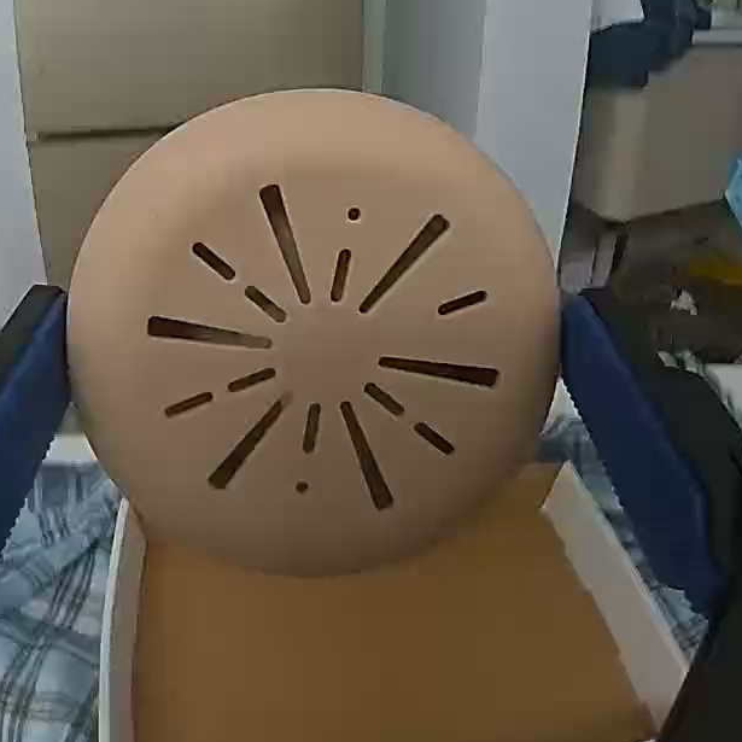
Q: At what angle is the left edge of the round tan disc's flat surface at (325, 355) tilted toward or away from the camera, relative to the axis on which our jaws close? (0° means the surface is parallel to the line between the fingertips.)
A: 3° toward the camera.
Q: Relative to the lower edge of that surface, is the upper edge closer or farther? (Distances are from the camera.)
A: Closer.
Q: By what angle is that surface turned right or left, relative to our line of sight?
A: 4° right.
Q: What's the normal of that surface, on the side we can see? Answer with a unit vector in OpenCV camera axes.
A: [0.13, 0.26, -0.96]
